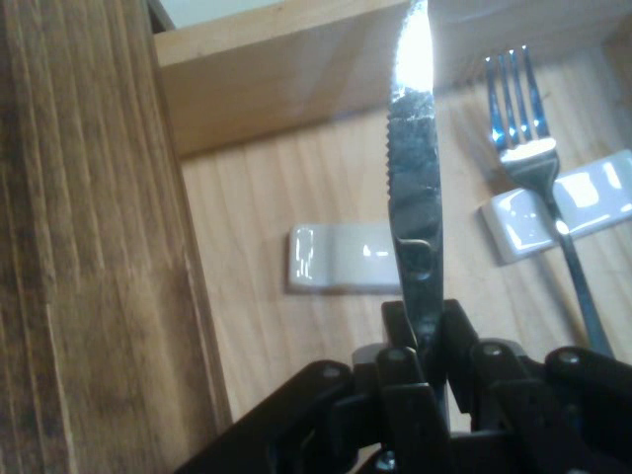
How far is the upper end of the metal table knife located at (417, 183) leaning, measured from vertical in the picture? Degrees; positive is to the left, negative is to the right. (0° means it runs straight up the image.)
2
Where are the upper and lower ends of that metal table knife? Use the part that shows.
(412, 0) and (423, 356)
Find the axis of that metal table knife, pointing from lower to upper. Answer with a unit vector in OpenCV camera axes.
x=-0.06, y=-0.99, z=-0.16
